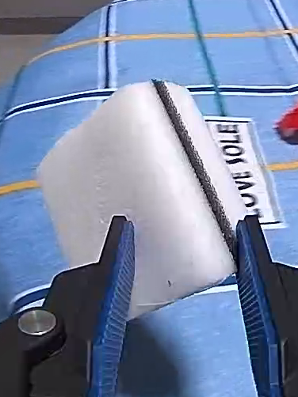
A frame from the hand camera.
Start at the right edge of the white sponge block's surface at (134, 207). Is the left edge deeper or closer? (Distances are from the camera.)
Deeper
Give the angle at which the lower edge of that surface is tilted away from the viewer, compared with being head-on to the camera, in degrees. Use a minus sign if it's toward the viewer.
6
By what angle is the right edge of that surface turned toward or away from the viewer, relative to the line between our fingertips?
Toward by 37°
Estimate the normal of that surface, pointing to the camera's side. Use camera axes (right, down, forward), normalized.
x=-0.65, y=0.06, z=-0.76
